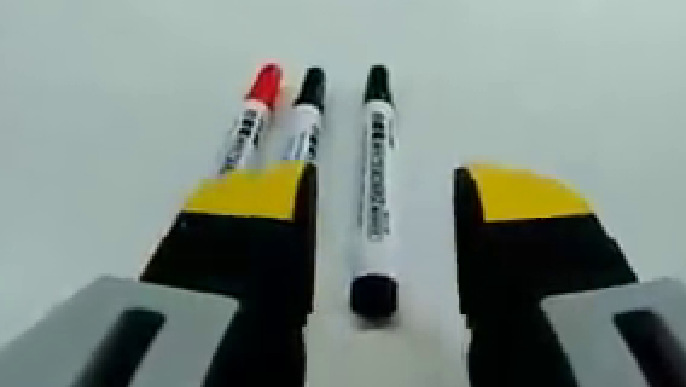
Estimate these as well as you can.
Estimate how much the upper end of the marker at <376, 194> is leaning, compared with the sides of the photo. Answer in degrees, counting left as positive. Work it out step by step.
Ends: upper <380, 66>; lower <372, 320>
Result: -2
